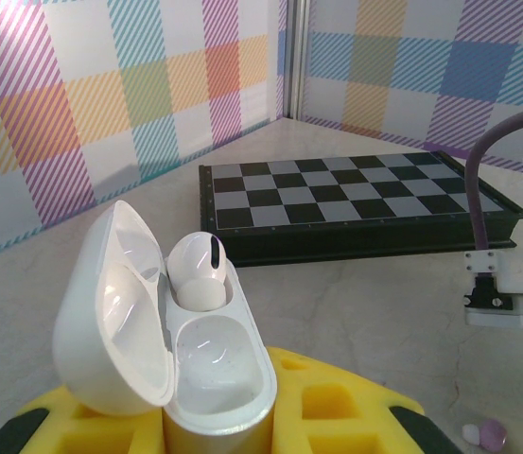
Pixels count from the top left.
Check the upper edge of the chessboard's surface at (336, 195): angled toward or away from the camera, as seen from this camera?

Away

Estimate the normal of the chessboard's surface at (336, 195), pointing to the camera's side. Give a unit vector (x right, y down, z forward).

x=0.02, y=-0.82, z=-0.57

